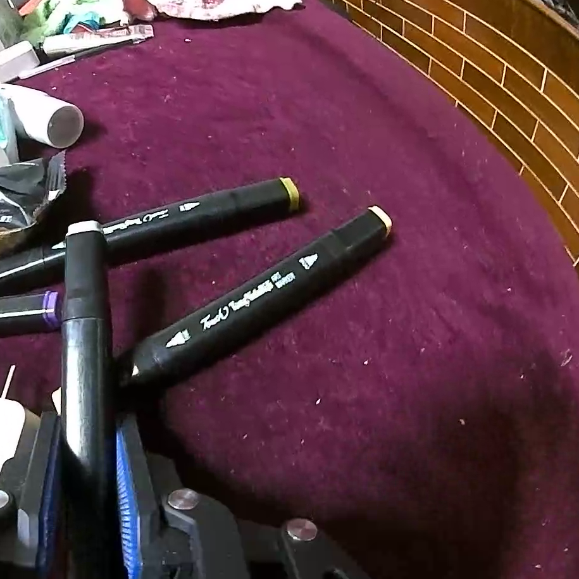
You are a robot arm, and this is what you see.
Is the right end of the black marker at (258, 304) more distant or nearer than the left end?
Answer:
More distant.
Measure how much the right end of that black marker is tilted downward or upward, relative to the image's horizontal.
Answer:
31 deg up.
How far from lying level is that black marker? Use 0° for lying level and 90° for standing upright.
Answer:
1 deg.
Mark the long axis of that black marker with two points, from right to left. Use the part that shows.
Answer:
(390, 219) and (120, 383)
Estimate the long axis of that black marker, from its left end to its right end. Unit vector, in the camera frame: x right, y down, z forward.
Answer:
[0.78, -0.47, 0.42]
